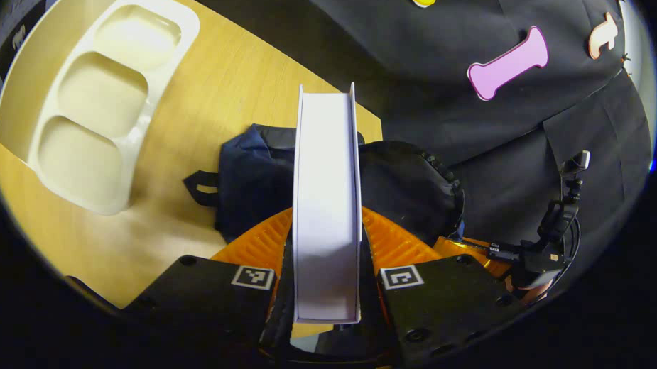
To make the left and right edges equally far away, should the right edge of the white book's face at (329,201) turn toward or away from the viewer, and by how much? turn it 1 degree away from the viewer
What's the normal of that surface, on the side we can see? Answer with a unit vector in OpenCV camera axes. [-0.01, -0.18, -0.98]
